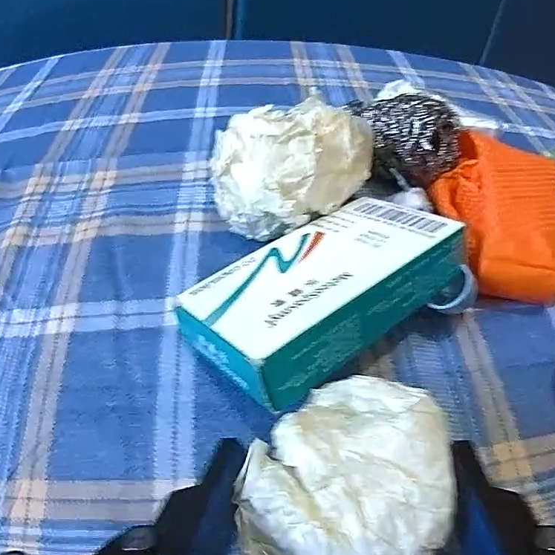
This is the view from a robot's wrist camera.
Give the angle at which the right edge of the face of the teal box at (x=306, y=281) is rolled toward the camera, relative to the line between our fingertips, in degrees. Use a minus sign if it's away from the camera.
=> 7
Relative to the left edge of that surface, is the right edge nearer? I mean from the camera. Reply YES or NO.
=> YES
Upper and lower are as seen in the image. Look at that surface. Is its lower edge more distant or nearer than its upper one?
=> nearer
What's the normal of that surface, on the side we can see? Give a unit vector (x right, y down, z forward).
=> x=-0.19, y=-0.84, z=-0.51
